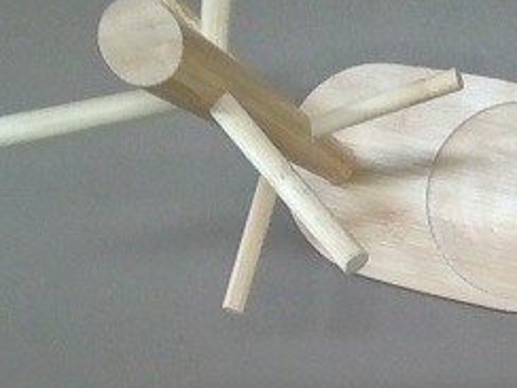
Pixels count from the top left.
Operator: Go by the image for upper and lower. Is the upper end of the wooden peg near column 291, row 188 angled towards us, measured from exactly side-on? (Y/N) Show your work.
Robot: Ends: upper column 217, row 100; lower column 358, row 268
Axis, lower to upper (right, down, forward): [-0.52, -0.64, 0.56]
Result: N
